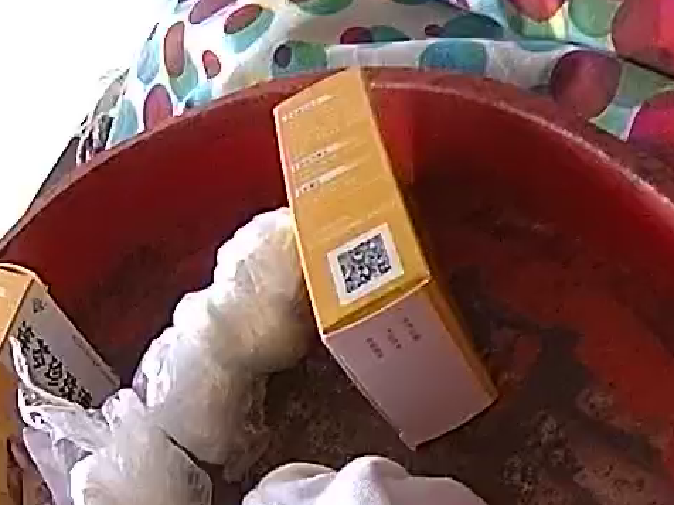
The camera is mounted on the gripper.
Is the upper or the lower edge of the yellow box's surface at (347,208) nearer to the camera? Lower.
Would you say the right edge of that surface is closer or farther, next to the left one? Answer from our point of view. Closer.
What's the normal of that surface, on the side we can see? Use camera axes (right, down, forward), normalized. (-0.43, -0.61, -0.67)
